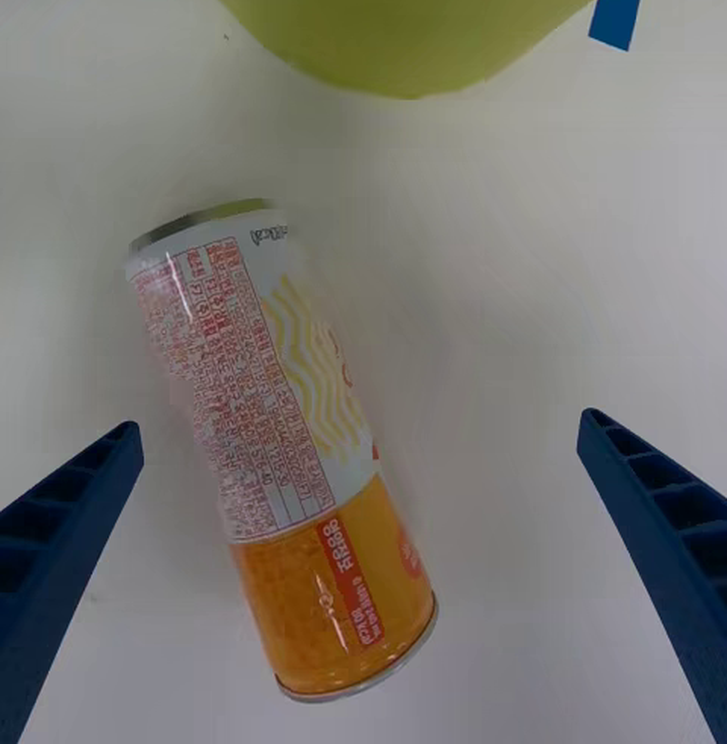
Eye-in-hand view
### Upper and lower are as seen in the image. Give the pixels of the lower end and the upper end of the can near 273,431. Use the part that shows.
370,684 and 191,214

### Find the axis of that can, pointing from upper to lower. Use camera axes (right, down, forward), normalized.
(0.37, 0.92, 0.12)

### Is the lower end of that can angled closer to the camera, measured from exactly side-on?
nope

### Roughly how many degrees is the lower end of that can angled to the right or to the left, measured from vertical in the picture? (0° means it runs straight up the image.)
to the right by 21 degrees

